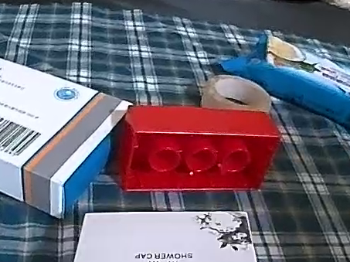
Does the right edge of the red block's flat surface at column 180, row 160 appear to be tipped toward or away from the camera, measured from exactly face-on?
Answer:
away
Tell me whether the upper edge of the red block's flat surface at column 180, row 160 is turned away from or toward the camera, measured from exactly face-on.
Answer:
toward
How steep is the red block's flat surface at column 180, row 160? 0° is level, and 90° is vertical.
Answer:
86°
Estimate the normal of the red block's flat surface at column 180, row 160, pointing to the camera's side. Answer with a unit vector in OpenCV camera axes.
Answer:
(0.24, 0.56, -0.79)
